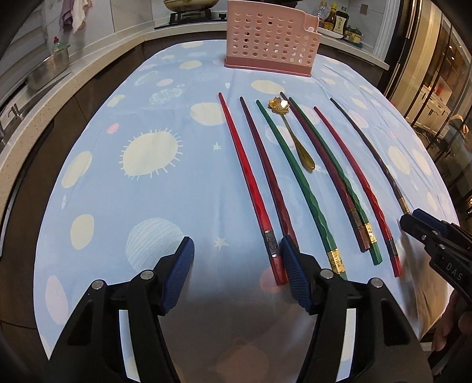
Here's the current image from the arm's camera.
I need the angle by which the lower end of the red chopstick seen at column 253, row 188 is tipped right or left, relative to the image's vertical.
Right by 18°
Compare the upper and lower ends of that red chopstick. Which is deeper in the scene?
Upper
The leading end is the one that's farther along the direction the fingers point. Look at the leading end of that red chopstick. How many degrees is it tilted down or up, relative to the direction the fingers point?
Up by 44°
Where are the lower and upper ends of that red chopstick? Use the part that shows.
column 283, row 284 and column 219, row 92
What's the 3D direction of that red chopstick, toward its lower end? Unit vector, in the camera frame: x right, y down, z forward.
[0.23, 0.84, -0.50]
